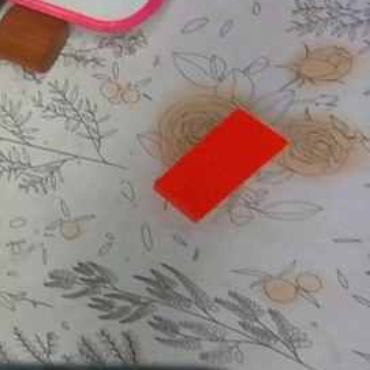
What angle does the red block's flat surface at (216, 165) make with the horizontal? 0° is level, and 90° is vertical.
1°
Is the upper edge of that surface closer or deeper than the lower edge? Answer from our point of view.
deeper
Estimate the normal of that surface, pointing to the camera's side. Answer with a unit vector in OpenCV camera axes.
[0.11, -0.18, -0.98]
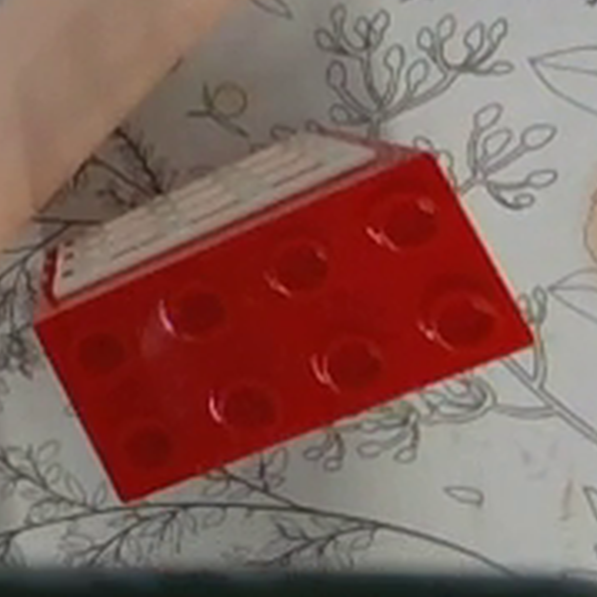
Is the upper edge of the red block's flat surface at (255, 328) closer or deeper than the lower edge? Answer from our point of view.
closer
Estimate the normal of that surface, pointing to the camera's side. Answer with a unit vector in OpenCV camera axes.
[0.15, 0.14, -0.98]
